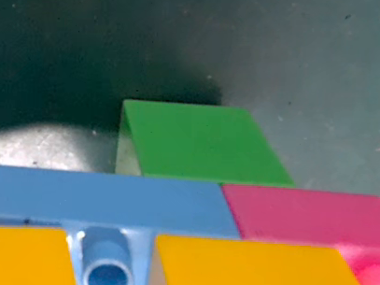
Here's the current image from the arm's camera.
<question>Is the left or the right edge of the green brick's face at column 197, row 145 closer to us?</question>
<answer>left</answer>
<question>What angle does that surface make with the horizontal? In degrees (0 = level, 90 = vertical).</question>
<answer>89°</answer>
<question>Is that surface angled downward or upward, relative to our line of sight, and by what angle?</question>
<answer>63° up</answer>
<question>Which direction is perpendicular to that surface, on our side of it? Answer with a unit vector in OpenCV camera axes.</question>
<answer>[0.14, -0.89, -0.44]</answer>
